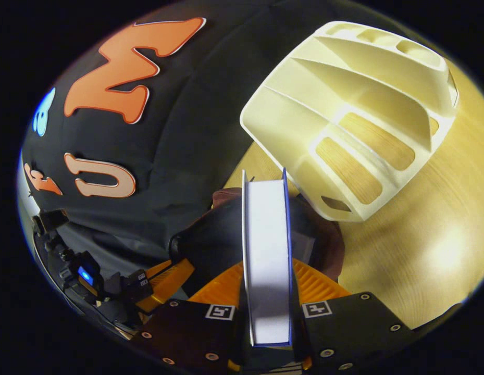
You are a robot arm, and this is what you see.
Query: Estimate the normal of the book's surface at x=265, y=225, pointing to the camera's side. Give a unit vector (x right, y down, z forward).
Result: x=-0.14, y=-0.36, z=-0.92
